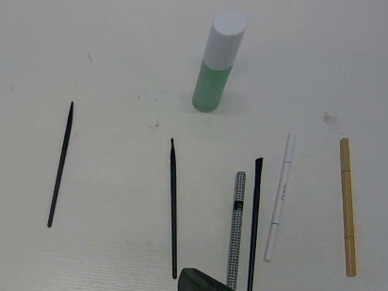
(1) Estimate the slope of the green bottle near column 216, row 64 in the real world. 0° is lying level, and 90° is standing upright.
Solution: 88°
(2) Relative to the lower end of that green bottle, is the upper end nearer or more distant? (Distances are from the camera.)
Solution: nearer
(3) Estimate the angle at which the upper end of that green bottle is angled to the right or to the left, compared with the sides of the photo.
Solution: right by 17°
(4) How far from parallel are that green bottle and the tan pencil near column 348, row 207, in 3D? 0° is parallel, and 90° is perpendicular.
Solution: 89°
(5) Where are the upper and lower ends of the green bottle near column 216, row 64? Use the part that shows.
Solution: column 232, row 10 and column 202, row 111
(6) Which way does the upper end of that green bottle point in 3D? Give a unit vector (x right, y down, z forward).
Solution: [0.15, -0.52, -0.84]
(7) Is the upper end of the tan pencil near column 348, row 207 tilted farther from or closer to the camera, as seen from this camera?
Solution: farther
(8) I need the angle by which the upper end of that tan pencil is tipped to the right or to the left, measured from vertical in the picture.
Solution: left by 3°
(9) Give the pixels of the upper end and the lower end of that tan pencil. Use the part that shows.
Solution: column 344, row 138 and column 351, row 276
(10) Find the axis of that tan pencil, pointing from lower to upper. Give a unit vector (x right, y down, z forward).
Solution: [0.04, -0.86, 0.51]
